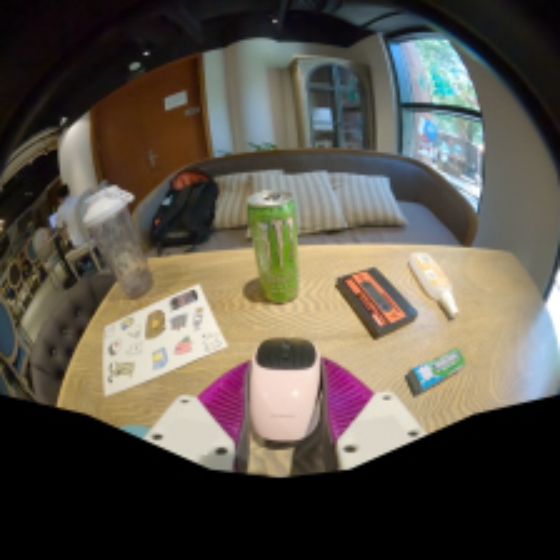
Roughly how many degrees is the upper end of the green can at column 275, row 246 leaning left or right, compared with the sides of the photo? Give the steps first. Ends: upper column 268, row 190; lower column 282, row 302
Result: 7° left.
